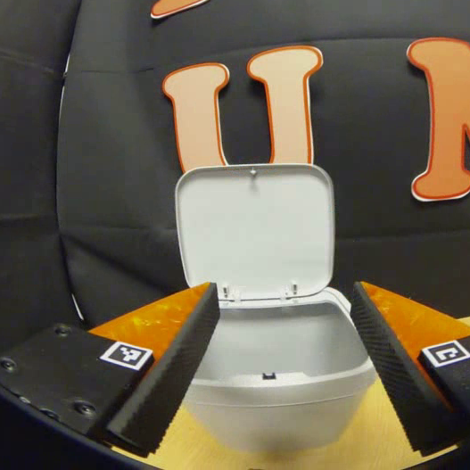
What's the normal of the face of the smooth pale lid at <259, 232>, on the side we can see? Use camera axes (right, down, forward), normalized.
[-0.06, 0.37, -0.93]
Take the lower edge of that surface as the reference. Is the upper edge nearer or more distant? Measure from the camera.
nearer
